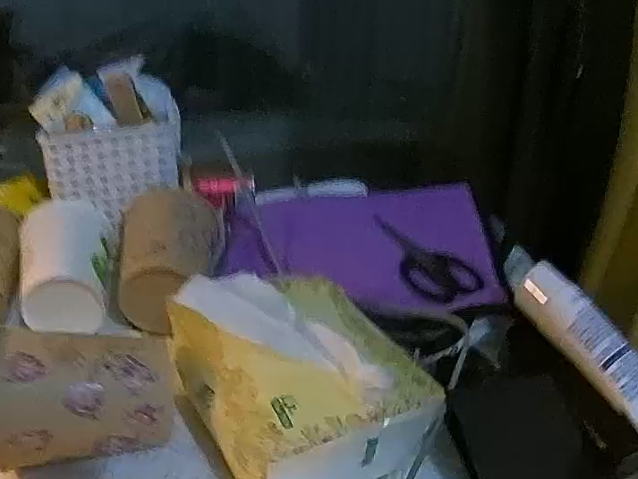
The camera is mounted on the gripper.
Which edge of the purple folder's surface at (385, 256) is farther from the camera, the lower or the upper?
Upper
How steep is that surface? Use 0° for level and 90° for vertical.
7°
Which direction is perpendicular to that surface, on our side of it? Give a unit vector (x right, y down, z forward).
(0.04, -0.85, -0.53)
